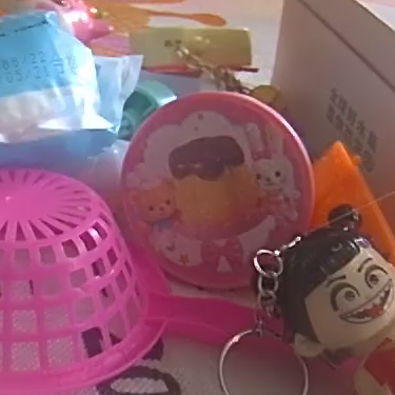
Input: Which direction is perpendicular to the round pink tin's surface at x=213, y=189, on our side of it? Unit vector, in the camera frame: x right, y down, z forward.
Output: [-0.19, 0.17, -0.97]
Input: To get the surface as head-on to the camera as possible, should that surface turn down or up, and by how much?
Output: turn it up by 9°
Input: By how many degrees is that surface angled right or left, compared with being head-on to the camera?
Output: left by 10°
